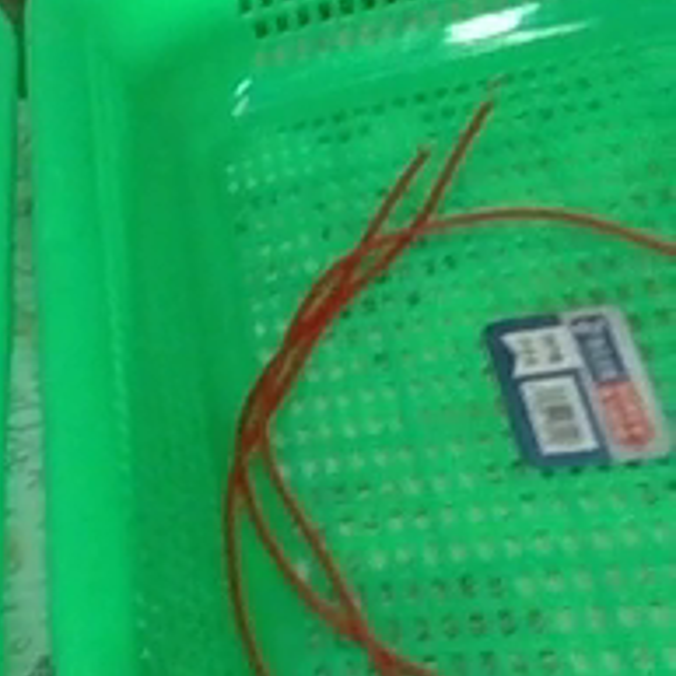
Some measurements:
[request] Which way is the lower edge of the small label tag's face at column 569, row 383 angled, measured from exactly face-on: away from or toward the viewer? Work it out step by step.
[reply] Normal (right, down, forward): (-0.11, -0.61, -0.78)
Result: Toward.
